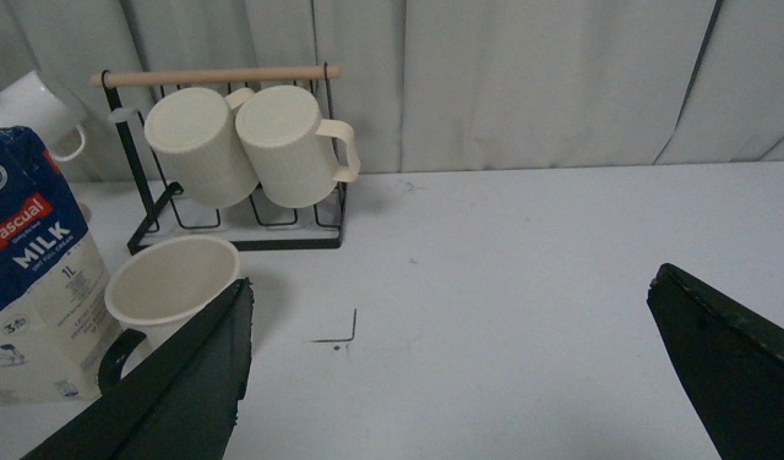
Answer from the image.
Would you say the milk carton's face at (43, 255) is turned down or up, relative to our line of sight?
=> Down
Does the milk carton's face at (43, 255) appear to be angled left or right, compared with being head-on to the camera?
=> Right
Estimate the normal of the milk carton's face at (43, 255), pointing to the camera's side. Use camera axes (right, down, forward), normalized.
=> x=0.97, y=0.15, z=-0.22
